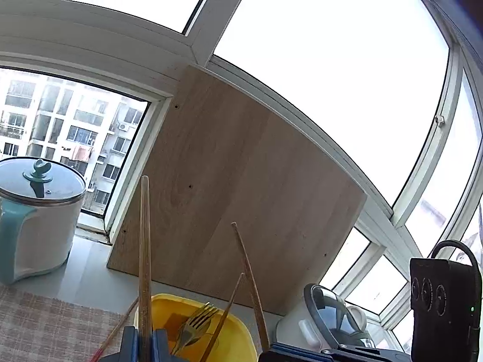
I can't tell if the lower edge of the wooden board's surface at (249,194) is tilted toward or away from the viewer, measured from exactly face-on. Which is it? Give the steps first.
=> Normal (right, down, forward): [0.43, 0.22, -0.88]
Result: away
